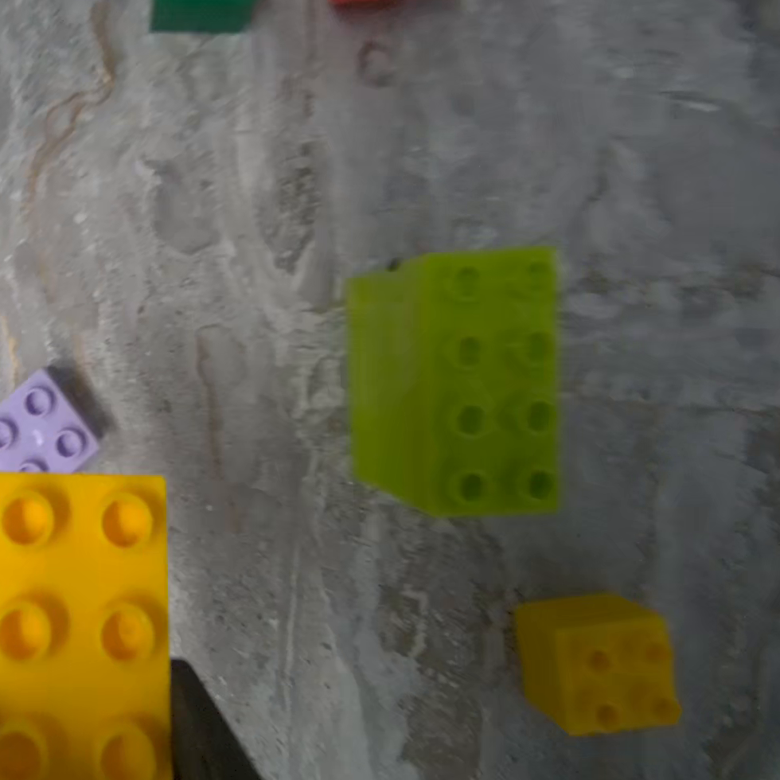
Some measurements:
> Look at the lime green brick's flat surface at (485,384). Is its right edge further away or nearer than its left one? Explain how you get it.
Normal (right, down, forward): x=0.48, y=0.02, z=-0.88
Result: further away
